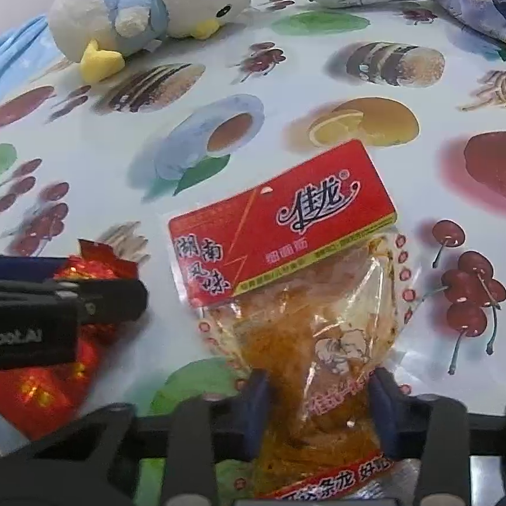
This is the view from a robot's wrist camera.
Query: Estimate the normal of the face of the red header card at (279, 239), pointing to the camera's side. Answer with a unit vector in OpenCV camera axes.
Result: x=-0.30, y=-0.20, z=-0.93
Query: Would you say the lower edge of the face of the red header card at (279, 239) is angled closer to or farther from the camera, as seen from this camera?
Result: closer
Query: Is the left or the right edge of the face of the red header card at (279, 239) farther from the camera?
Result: left
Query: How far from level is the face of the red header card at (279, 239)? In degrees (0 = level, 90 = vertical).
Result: 29°
